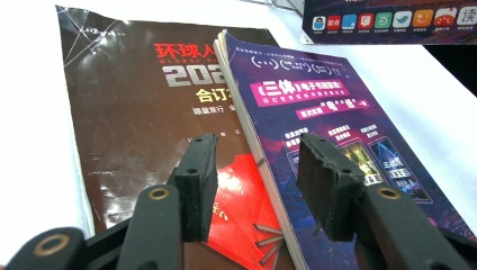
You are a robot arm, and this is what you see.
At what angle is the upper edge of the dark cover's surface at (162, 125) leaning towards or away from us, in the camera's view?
35° away.
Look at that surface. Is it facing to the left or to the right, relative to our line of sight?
Right.
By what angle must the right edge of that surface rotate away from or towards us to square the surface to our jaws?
Turn it 21° towards us.
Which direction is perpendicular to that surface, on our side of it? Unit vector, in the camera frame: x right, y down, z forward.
(0.36, -0.54, -0.76)
